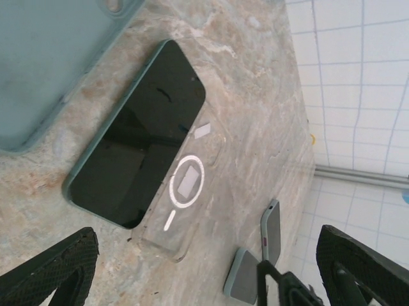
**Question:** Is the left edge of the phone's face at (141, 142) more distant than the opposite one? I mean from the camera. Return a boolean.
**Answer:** false

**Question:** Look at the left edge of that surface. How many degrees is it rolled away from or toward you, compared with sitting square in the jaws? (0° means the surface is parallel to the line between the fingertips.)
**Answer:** 54° toward

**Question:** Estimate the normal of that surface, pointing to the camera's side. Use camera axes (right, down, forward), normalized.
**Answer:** (0.81, 0.14, -0.57)

